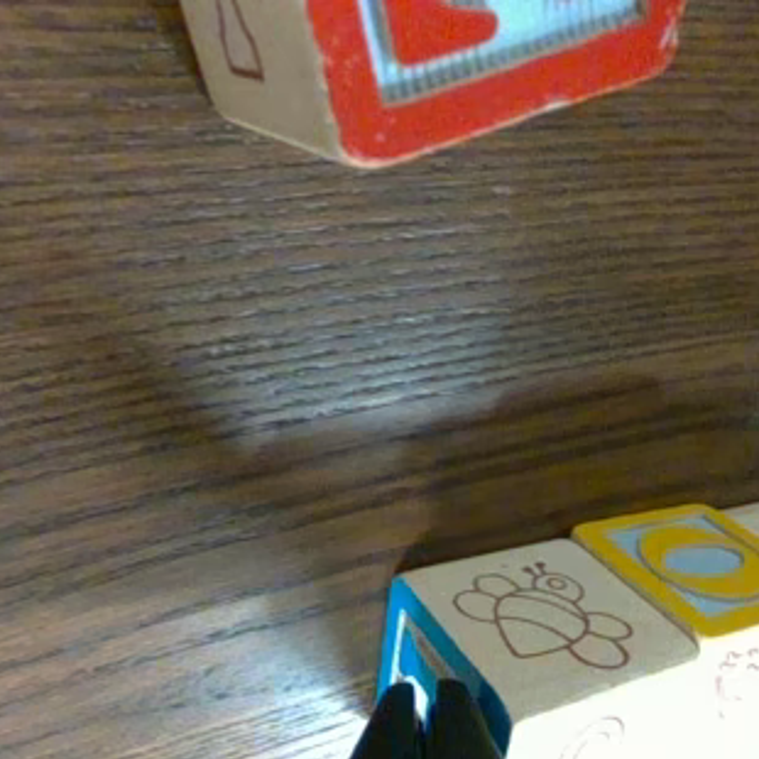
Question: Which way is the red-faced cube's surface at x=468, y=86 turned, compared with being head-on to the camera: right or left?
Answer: Right

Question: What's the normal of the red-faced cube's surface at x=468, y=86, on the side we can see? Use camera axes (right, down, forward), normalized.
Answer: (0.42, 0.35, -0.84)

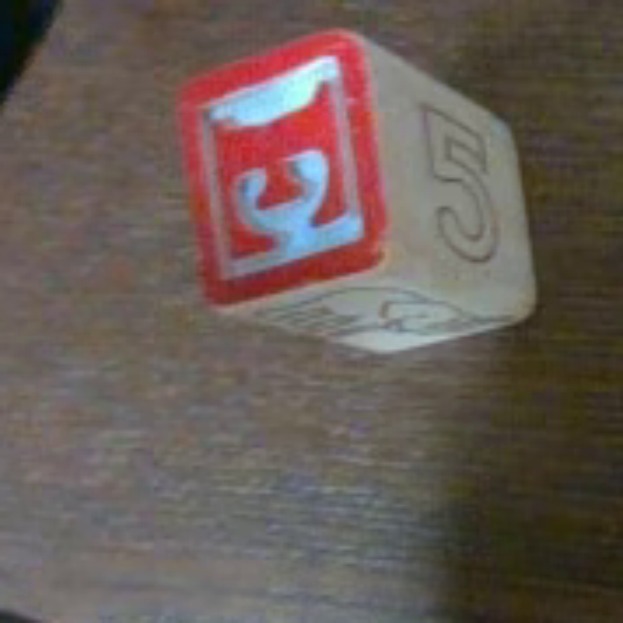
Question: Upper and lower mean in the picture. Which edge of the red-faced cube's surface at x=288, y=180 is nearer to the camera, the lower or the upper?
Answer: The lower edge

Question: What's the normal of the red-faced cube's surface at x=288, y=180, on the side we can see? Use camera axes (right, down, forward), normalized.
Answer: (-0.69, -0.16, -0.70)

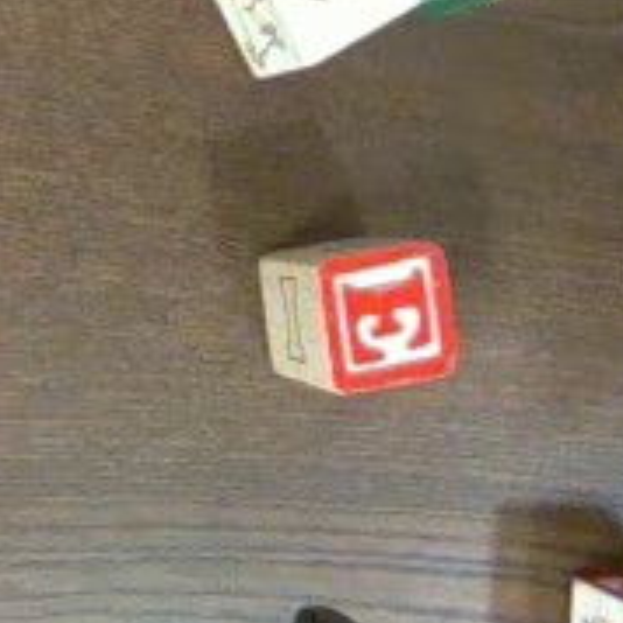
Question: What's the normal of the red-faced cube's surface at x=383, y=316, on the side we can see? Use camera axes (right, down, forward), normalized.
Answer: (0.42, 0.10, -0.90)

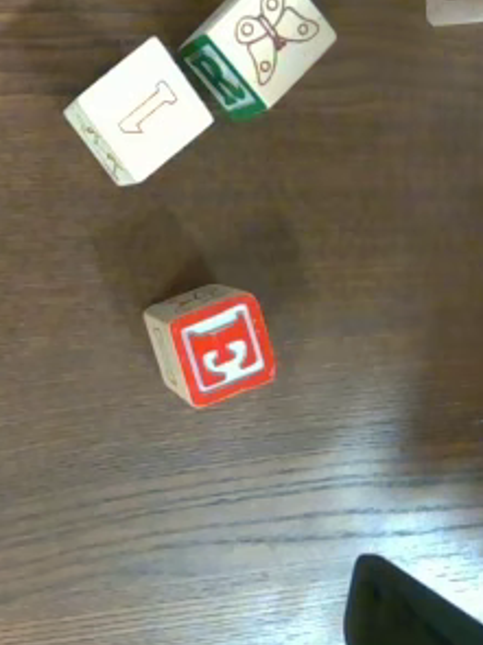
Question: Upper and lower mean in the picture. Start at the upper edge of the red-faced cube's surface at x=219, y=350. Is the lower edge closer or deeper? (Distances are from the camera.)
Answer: Deeper

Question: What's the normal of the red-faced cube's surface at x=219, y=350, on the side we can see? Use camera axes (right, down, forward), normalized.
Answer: (0.37, 0.15, -0.92)

